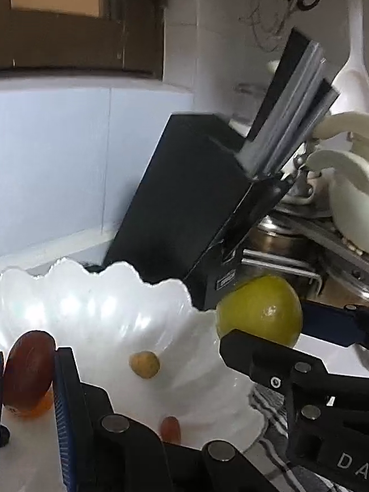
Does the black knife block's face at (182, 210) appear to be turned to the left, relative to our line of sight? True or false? True.
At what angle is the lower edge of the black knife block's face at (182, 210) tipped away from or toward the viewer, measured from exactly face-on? Away by 13°.
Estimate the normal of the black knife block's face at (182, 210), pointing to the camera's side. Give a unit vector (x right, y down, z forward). [-0.59, 0.24, -0.77]
